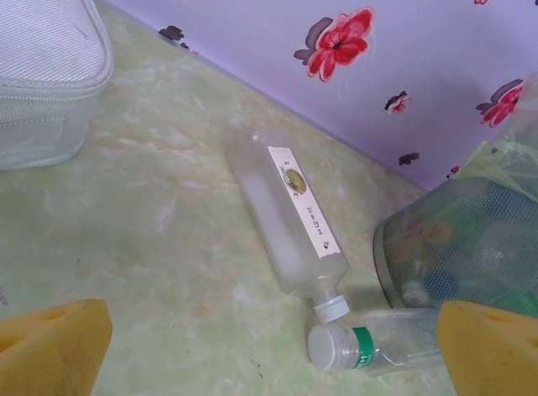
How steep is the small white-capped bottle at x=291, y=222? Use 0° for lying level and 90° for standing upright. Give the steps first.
Ends: upper x=253, y=128; lower x=330, y=321
Axis, lower to upper (right, down, forward): (-0.35, -0.89, 0.29)
Up: (0.58, -0.49, -0.65)
Result: 3 degrees
